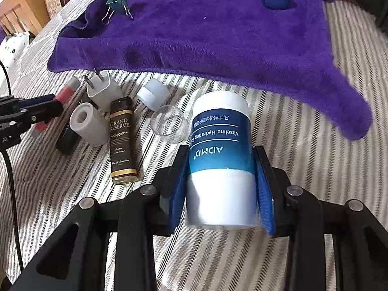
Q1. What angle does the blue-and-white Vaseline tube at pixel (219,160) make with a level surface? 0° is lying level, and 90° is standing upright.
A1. 1 degree

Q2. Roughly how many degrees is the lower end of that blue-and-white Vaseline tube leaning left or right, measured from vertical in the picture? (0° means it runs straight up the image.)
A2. Left by 1 degree

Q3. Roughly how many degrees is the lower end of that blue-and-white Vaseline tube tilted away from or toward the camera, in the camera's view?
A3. Toward the camera by 20 degrees

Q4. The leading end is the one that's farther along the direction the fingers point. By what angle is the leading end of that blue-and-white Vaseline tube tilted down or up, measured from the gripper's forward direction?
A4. Up by 40 degrees

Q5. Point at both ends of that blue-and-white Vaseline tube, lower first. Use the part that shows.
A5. (218,228) and (220,91)

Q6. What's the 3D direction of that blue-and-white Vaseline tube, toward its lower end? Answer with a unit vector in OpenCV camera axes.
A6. (-0.07, 0.93, -0.37)

